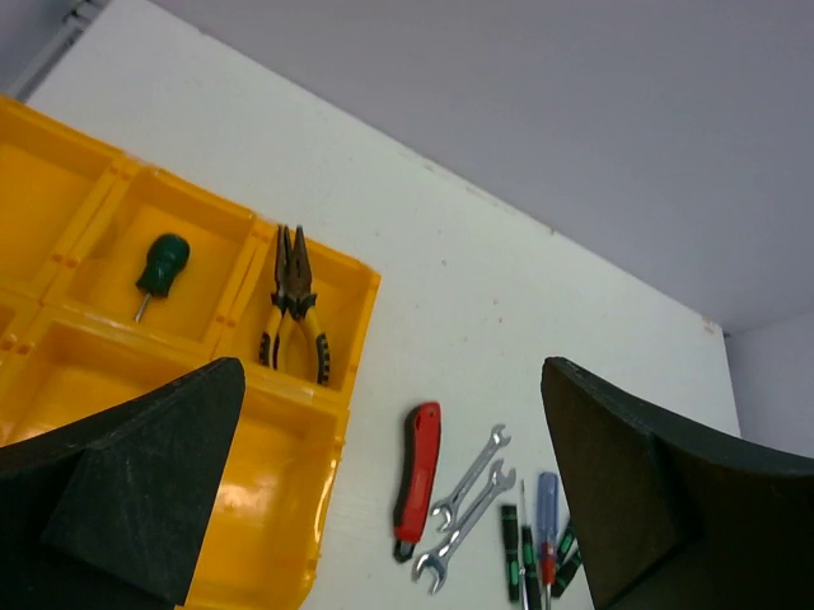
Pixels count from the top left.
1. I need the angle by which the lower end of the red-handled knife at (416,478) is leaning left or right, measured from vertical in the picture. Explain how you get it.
Ends: lower (402,562); upper (429,401)
Result: Left by 10 deg.
